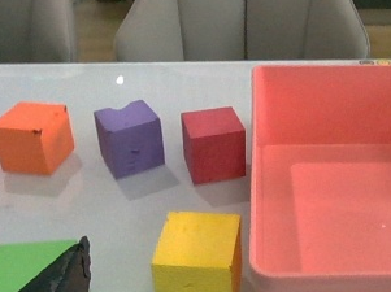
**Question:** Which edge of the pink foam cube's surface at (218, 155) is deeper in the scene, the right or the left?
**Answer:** right

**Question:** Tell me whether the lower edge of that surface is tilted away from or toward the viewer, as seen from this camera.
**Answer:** away

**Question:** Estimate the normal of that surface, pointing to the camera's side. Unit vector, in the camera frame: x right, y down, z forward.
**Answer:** [0.16, 0.51, -0.84]

